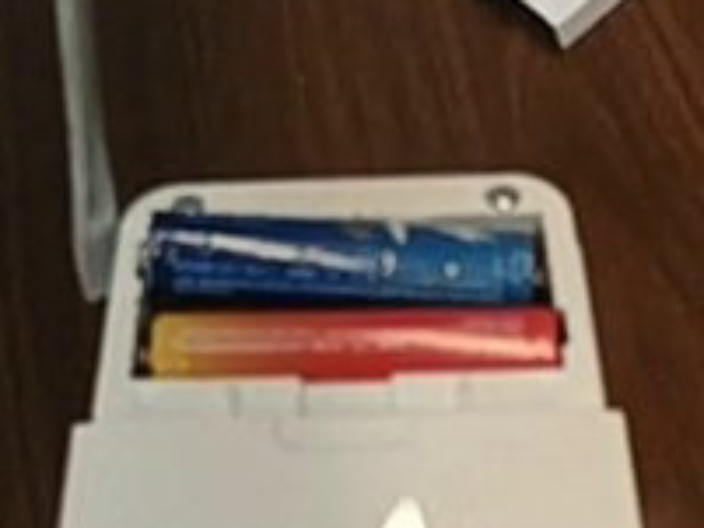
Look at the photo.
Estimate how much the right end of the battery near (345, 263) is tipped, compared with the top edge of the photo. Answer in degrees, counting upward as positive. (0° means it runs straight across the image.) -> -2
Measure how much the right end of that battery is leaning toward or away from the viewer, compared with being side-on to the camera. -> toward the viewer by 2 degrees
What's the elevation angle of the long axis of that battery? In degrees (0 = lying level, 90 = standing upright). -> 21 degrees
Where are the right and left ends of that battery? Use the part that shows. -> (545, 270) and (145, 258)
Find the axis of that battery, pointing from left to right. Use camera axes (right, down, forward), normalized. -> [1.00, 0.03, -0.03]
